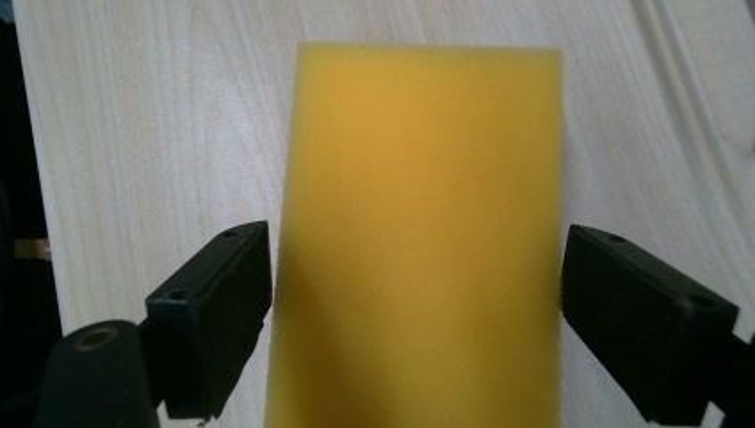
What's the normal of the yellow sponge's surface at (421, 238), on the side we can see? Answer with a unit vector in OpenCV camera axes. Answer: x=-0.02, y=-0.09, z=-1.00
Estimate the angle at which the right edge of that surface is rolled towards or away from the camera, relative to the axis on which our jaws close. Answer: towards by 2 degrees
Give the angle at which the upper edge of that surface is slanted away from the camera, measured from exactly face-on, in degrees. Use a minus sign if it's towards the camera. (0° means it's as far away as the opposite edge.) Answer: 2
